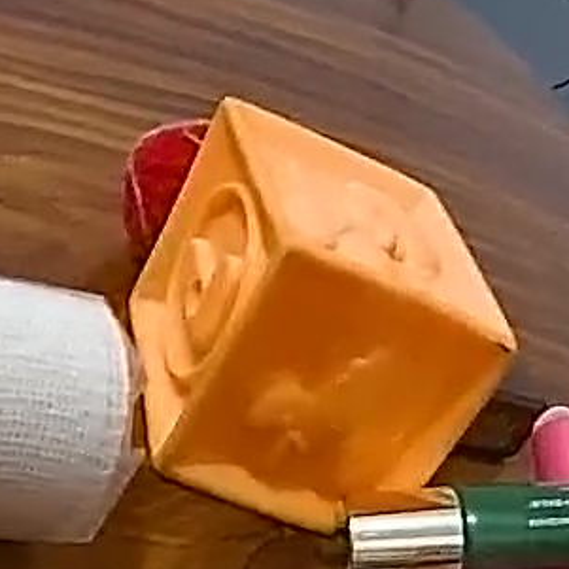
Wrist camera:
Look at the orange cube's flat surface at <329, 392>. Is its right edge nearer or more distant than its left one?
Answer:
More distant.
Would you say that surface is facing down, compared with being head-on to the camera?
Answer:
Yes.
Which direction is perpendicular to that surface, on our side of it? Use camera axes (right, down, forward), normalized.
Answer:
(0.23, 0.54, -0.81)
